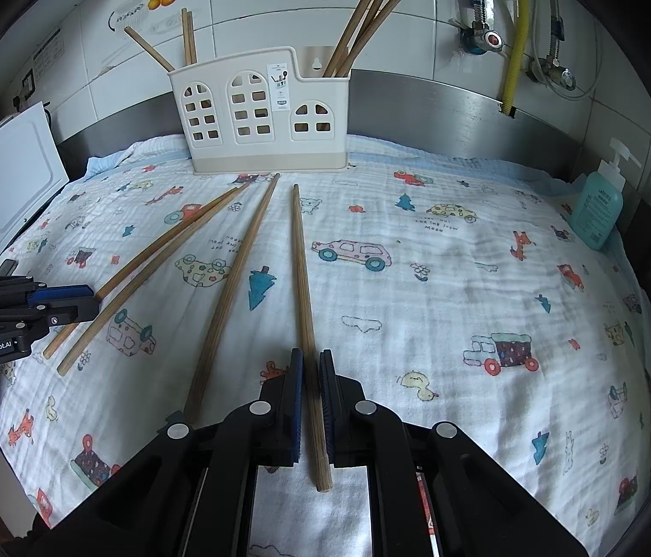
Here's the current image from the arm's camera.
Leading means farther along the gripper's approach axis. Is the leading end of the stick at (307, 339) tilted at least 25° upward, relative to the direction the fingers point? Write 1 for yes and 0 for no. 1
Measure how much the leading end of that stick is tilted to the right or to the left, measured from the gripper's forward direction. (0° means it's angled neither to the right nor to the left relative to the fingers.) 6° left
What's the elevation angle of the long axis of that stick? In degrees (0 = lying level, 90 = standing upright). 1°
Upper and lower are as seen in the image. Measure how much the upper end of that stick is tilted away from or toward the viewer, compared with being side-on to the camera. 42° away
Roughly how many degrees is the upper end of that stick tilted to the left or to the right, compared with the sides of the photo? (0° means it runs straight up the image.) 6° left
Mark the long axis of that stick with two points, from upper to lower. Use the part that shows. (292, 184) and (323, 492)
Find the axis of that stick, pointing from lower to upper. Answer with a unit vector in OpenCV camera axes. [-0.13, -0.74, 0.66]
